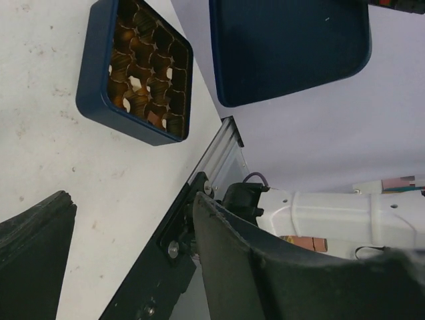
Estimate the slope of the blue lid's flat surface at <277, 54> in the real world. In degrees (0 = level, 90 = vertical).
81 degrees.
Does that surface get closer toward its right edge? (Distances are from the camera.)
Yep.
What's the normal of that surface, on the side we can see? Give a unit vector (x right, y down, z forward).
x=-0.61, y=0.03, z=-0.79
